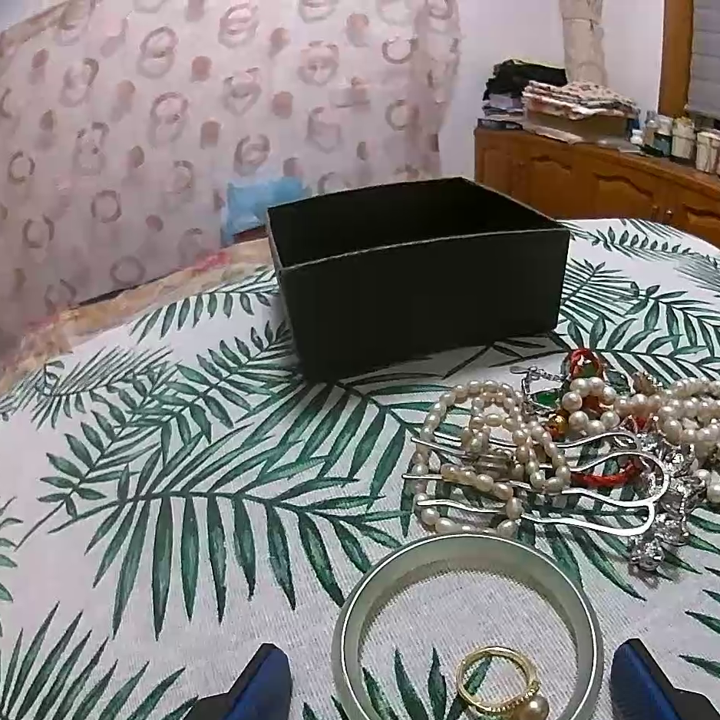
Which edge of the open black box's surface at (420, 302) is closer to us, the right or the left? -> The left edge.
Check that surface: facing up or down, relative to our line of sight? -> Down.
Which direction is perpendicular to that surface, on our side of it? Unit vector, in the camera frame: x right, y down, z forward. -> [0.25, 0.51, -0.83]
